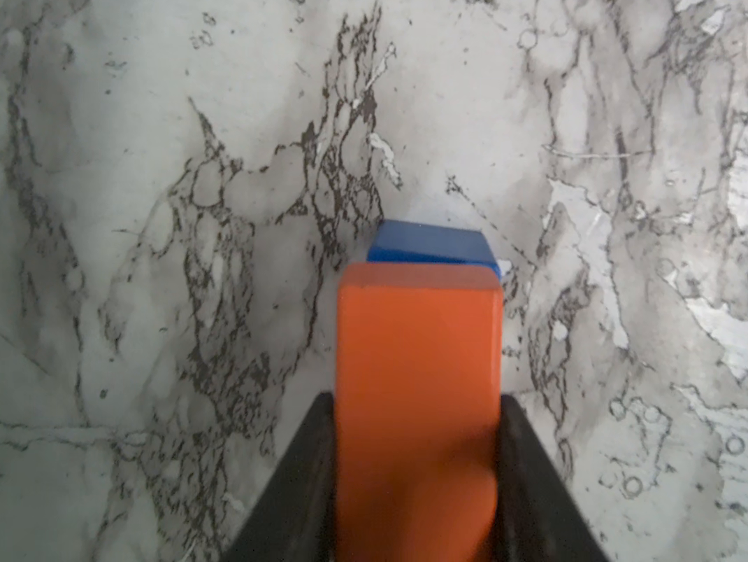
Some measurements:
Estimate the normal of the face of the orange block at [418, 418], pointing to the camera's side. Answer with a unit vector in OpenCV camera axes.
[-0.06, 0.27, -0.96]
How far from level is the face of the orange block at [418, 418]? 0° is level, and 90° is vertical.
4°
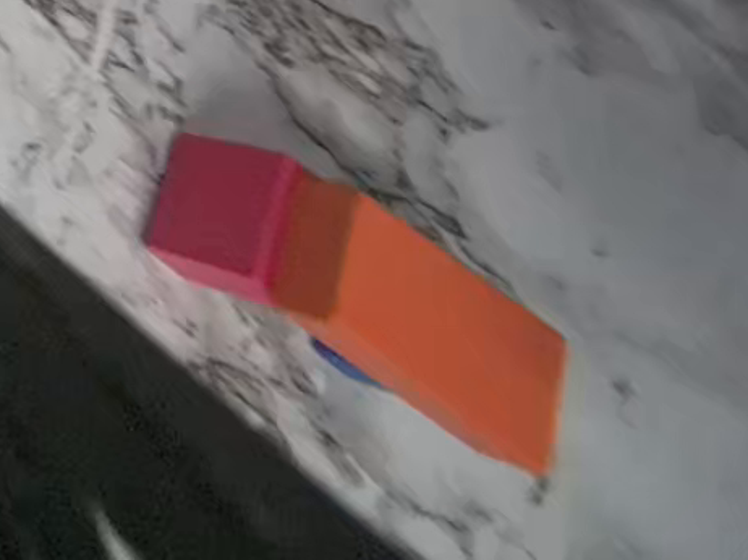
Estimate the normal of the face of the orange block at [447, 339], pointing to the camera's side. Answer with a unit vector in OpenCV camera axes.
[0.78, 0.14, -0.61]
